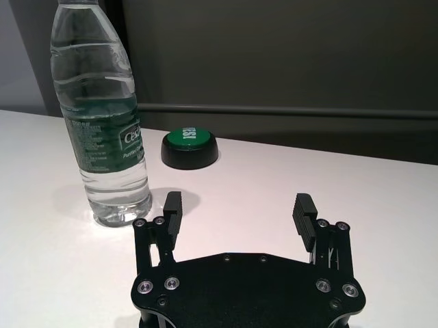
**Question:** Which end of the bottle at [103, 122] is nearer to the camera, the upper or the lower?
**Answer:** upper

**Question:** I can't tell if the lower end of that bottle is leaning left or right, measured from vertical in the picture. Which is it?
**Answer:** right

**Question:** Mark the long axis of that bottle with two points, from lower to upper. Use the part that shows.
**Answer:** [128, 224] and [75, 0]

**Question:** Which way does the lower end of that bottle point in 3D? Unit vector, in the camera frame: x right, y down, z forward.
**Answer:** x=0.01, y=0.87, z=0.50

